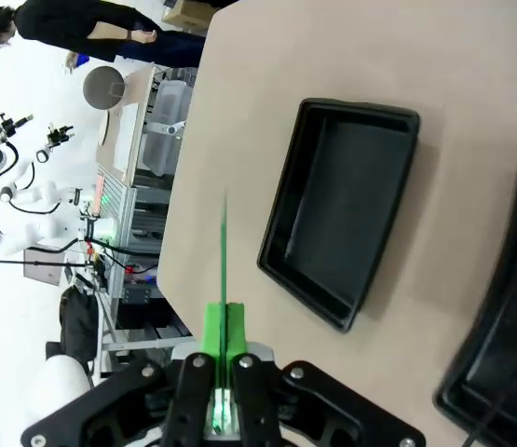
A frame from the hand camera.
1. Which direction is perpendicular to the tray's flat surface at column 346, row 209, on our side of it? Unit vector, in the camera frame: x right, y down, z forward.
[-0.79, -0.09, -0.61]
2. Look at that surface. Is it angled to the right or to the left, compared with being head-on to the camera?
left
